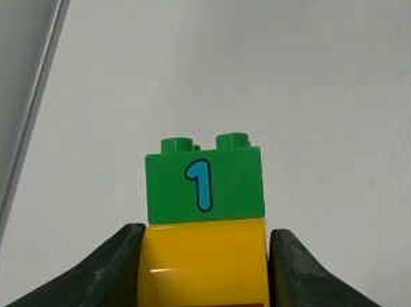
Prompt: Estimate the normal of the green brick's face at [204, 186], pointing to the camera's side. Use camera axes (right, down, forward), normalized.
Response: (-0.14, -0.19, -0.97)

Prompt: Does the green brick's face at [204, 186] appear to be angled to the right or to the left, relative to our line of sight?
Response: Left.

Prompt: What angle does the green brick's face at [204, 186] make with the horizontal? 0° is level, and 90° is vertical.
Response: 29°.

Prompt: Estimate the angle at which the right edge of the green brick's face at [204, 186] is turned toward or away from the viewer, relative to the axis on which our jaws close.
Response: 5° toward.

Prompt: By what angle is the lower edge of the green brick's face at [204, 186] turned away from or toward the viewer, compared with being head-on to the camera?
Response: 8° toward.

